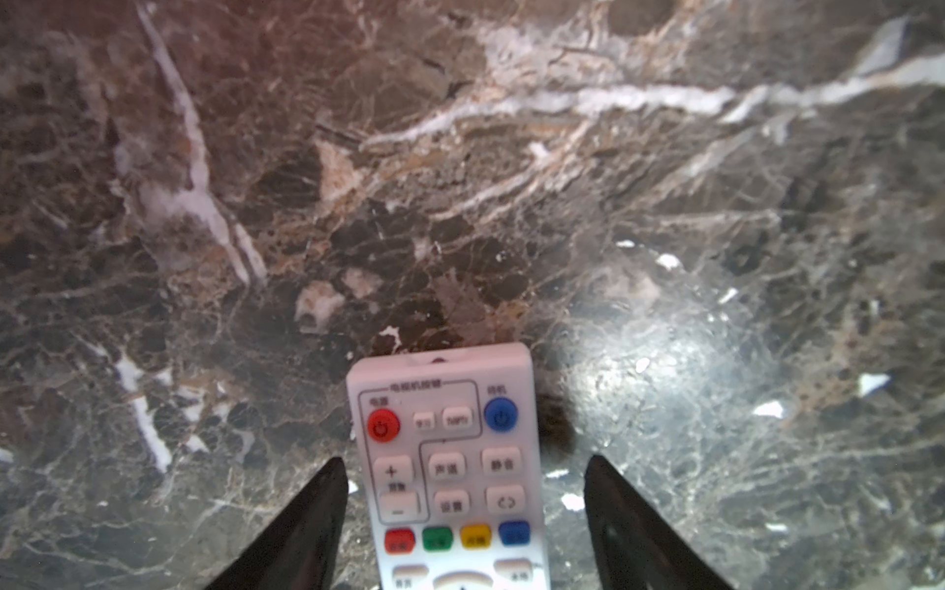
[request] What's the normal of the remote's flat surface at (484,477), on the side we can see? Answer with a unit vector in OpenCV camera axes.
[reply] x=-0.01, y=0.19, z=-0.98
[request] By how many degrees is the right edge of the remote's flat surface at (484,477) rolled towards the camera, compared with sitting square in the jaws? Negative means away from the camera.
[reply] 3
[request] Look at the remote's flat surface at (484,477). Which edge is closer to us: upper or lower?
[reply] The upper edge
